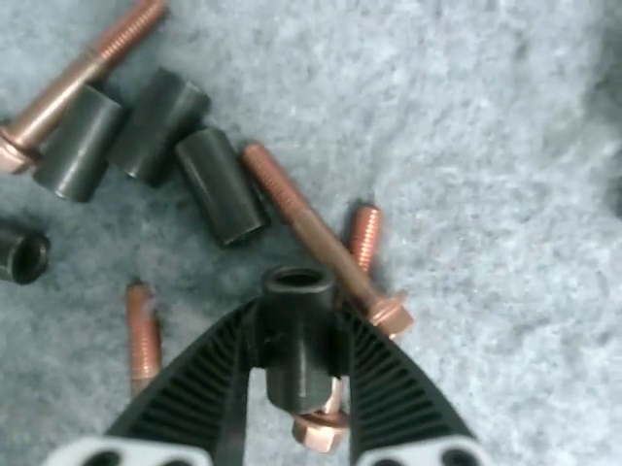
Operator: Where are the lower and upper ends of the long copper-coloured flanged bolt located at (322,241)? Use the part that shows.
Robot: (399,335) and (246,147)
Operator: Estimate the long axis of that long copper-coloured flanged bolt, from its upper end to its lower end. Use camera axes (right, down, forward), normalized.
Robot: [0.62, 0.76, -0.21]
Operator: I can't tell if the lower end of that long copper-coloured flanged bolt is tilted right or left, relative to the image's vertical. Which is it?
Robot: Right.
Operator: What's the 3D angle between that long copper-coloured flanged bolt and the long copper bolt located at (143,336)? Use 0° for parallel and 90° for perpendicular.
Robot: 34°.
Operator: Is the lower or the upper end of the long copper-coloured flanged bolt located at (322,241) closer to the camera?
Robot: The lower end.
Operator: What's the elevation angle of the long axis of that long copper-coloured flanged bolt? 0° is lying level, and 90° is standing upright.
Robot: 8°.
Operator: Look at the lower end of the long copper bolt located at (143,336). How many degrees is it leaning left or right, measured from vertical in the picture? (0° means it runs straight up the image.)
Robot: Right by 3°.
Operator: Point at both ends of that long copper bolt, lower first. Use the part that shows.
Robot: (146,394) and (141,281)
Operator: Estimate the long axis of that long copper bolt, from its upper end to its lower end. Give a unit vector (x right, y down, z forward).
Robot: [0.09, 0.99, -0.11]
